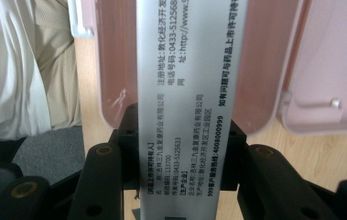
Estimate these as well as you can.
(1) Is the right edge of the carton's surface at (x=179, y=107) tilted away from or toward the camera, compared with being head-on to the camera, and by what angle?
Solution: away by 5°
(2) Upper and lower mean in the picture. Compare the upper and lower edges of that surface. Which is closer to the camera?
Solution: upper
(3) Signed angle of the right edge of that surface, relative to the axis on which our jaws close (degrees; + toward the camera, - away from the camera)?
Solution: 3
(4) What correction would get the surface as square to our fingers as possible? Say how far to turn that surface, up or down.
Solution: turn it up by 2°
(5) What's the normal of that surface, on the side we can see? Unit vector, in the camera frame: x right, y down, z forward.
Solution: (0.05, 0.33, -0.94)
